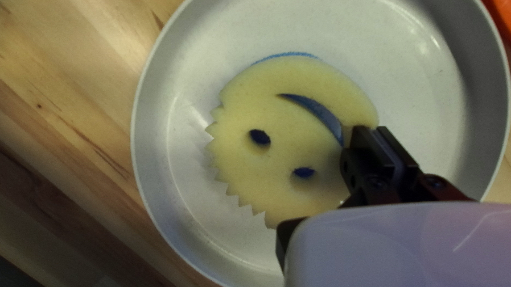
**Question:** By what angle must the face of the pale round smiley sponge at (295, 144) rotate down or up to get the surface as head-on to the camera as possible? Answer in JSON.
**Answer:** {"turn": "up", "degrees": 24}

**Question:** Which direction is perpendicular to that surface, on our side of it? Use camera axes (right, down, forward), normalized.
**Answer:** (-0.16, 0.41, -0.90)

